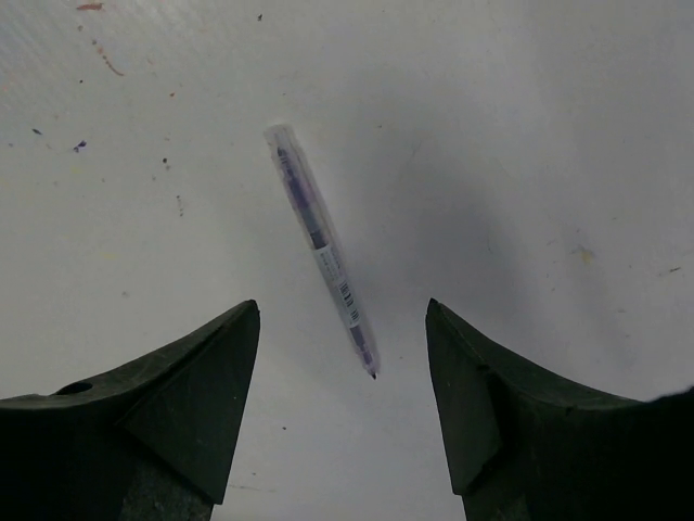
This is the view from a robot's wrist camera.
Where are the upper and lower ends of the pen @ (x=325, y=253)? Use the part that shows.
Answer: (x=274, y=126) and (x=376, y=378)
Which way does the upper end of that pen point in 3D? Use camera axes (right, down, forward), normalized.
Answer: (-0.30, -0.79, -0.53)
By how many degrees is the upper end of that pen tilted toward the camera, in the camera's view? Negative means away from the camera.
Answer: 34
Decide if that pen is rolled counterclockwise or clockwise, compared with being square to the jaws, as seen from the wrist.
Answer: counterclockwise
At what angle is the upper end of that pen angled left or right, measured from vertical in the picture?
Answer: 22° left
